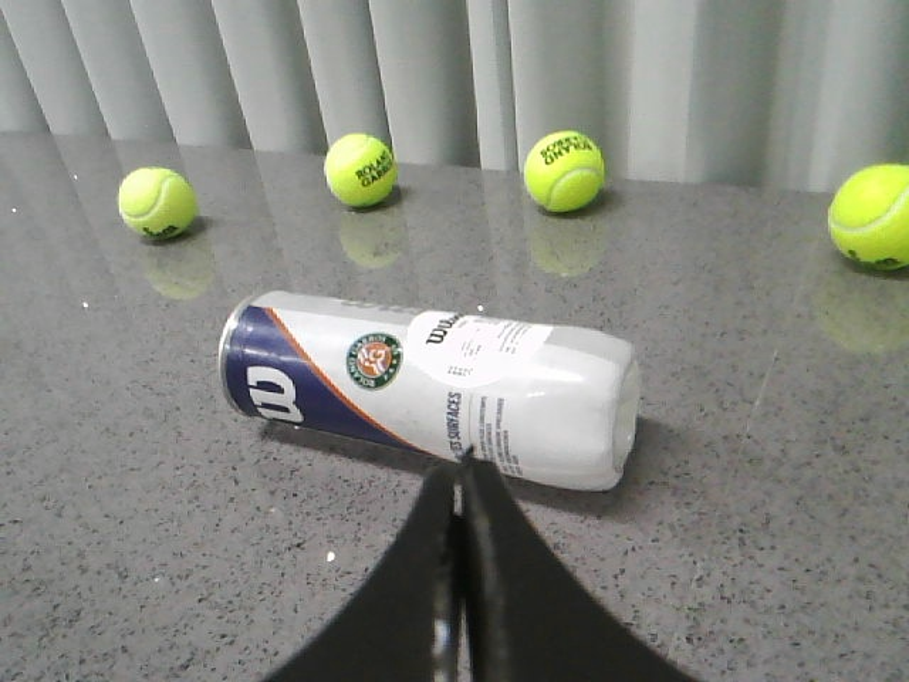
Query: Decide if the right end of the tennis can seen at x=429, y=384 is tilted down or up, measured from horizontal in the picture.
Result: down
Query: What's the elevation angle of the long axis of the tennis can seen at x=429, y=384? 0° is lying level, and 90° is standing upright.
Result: 1 deg
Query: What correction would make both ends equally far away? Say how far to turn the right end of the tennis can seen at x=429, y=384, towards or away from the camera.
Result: turn it 28 deg away from the camera
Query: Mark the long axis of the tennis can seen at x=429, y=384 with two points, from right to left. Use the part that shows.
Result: x=635, y=426 and x=220, y=343
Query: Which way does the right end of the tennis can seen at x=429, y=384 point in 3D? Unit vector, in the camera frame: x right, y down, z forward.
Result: x=0.90, y=0.15, z=-0.41
